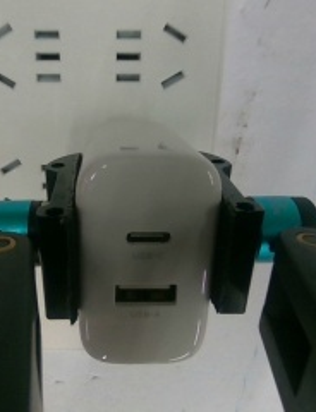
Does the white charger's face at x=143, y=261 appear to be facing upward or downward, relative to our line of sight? down
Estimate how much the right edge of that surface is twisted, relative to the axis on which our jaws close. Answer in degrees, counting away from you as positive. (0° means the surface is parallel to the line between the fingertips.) 0
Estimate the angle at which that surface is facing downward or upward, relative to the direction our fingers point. down by 1°
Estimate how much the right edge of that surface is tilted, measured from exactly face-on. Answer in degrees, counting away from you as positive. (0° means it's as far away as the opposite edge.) 6
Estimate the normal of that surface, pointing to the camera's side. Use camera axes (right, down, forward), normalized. x=0.14, y=0.32, z=-0.94
